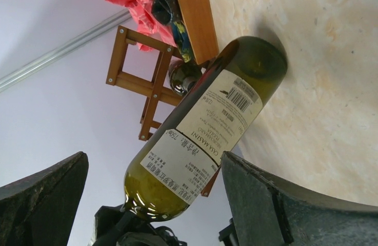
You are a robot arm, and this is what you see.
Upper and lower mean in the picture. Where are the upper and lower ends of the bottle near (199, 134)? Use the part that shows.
(267, 42) and (134, 220)

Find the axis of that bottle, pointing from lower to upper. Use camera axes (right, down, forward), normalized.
[0.59, -0.77, 0.24]

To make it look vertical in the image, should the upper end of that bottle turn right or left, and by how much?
Turn it left by 37°.

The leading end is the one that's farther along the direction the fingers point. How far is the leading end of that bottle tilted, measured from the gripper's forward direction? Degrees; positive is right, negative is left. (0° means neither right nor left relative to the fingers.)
41

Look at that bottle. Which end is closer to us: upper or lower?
Lower.

